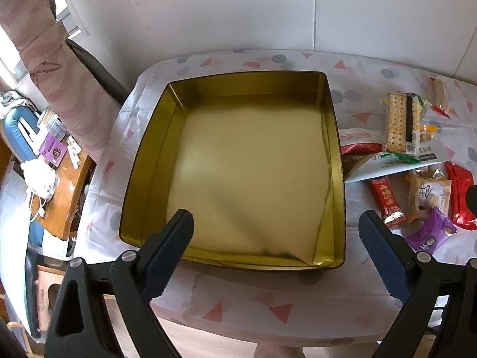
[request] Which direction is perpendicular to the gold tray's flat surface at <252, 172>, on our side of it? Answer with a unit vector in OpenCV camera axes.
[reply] (-0.23, -0.37, -0.90)
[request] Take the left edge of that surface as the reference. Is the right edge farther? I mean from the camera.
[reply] no
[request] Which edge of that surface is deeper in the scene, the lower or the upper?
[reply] upper
